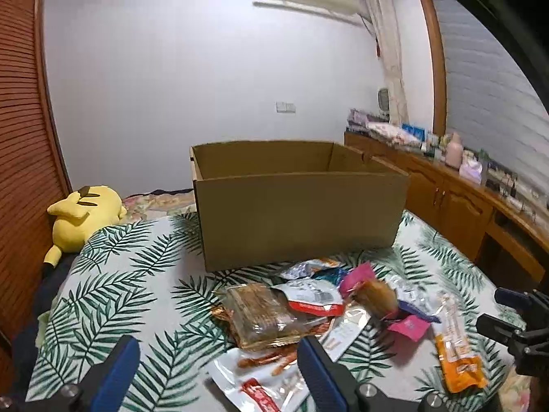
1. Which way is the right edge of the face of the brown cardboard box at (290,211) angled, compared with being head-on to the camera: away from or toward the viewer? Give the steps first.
Normal (right, down, forward): [0.31, 0.44, -0.84]
Result: Away
